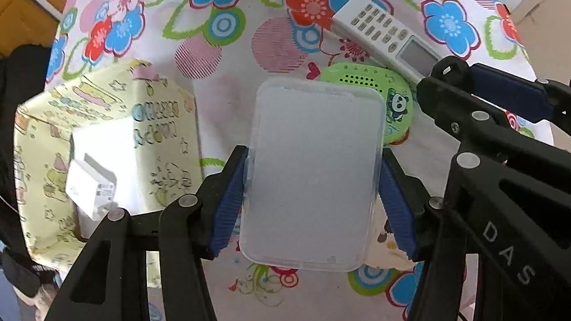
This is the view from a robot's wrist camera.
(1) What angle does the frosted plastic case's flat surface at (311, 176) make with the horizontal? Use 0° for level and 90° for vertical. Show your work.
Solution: Normal (right, down, forward): (-0.08, 0.07, -0.99)
Up: (-0.09, -0.04, -1.00)
Result: 6°
